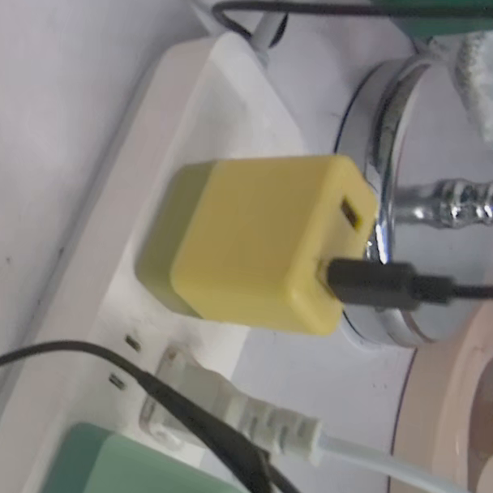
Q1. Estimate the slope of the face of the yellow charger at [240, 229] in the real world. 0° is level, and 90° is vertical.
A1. 90 deg.

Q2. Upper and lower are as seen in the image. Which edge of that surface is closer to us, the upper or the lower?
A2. Lower.

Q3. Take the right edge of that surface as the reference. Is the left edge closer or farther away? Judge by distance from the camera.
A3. Farther away.

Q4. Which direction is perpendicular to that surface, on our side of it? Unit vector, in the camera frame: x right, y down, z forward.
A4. (-0.37, -0.51, -0.78)

